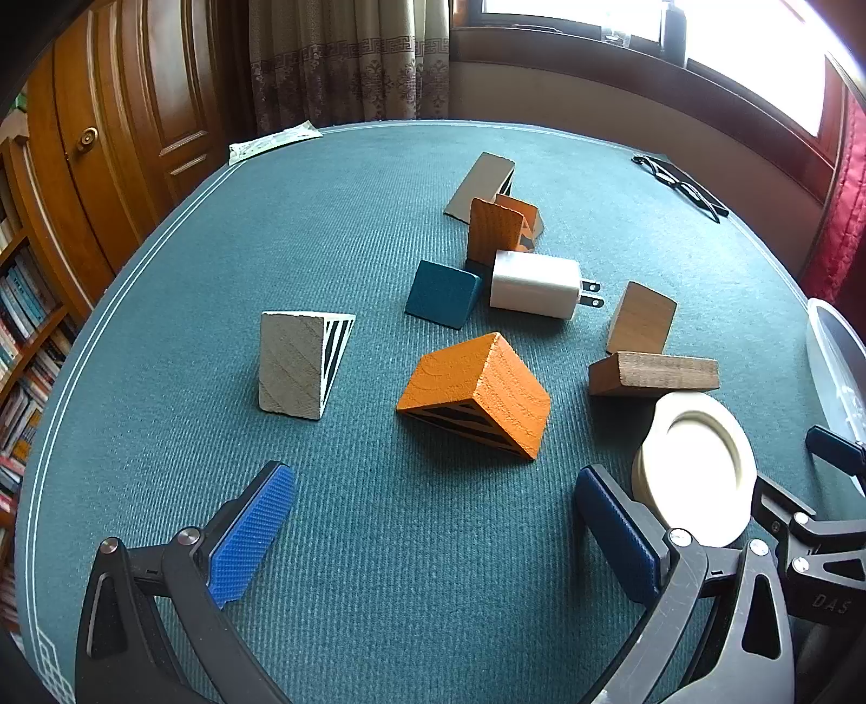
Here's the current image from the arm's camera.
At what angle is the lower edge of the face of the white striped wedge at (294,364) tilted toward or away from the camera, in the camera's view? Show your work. Normal (right, down, forward): (-0.06, 0.09, -0.99)
Result: 9 degrees away.
